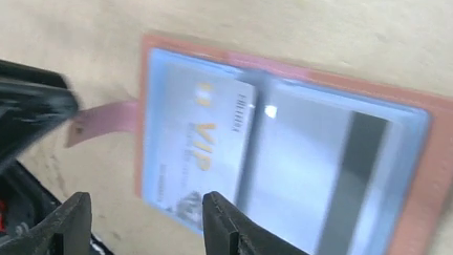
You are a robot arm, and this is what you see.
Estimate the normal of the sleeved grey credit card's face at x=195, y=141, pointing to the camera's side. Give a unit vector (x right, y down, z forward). [-0.61, 0.16, -0.78]
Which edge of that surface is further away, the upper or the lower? Lower
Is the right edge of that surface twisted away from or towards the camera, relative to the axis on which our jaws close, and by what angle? Towards by 47°
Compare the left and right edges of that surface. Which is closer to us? Right
